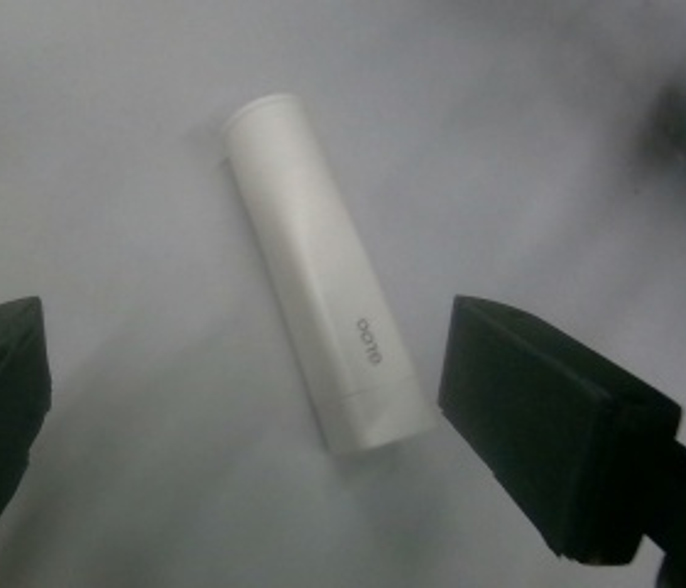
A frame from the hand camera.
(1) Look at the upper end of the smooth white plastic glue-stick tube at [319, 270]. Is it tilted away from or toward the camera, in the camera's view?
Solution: Away from the camera.
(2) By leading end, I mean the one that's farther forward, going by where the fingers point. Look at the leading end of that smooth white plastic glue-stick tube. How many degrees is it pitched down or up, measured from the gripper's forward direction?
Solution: Up by 55°.
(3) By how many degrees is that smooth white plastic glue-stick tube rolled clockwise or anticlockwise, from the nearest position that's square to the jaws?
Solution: Anticlockwise by 21°.
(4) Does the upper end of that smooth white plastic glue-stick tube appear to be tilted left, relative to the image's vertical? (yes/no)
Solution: Yes.
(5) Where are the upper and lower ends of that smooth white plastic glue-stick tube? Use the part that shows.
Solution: [251, 103] and [388, 442]
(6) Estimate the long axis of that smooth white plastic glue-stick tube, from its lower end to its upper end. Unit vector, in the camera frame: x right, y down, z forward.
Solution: [-0.36, -0.91, 0.19]
